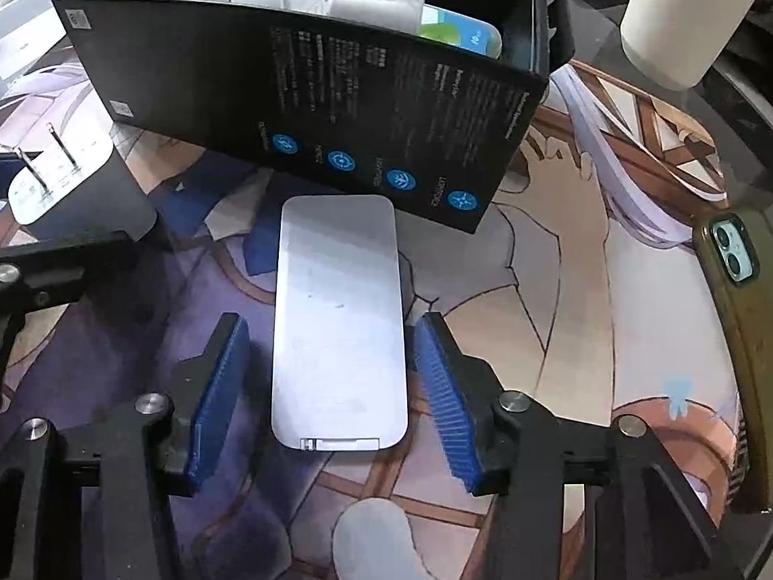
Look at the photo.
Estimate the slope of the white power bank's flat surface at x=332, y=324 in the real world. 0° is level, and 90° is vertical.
2 deg

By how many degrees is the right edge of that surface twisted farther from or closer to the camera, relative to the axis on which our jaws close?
3 deg closer to the camera

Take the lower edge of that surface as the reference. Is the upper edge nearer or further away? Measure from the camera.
further away

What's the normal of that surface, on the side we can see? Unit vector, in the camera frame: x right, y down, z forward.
x=0.07, y=-0.36, z=-0.93

